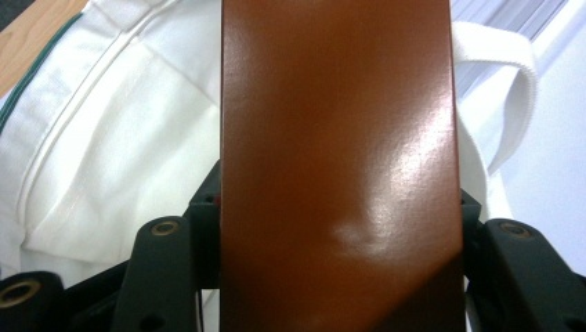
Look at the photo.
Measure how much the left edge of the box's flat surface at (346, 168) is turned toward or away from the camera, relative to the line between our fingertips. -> 0°.
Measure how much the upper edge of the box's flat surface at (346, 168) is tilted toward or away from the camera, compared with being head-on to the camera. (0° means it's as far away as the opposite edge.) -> Away by 4°.
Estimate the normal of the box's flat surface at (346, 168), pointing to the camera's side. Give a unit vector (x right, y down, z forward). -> [-0.01, -0.07, -1.00]
